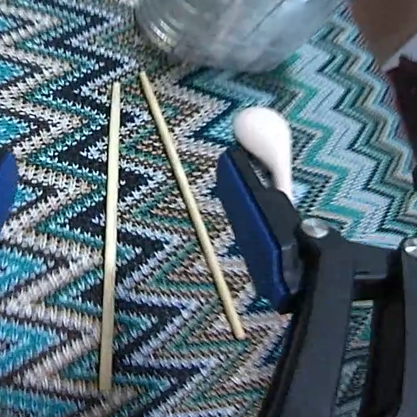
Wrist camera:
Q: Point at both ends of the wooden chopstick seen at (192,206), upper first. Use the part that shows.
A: (140,71) and (240,339)
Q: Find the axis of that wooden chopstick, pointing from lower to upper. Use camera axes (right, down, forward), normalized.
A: x=-0.36, y=-0.93, z=0.04
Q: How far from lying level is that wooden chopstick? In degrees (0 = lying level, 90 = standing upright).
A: 0°
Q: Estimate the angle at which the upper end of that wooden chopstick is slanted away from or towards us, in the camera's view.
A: 4° away from us
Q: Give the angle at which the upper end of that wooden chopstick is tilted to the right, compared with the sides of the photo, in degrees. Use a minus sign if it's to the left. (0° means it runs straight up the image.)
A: -20
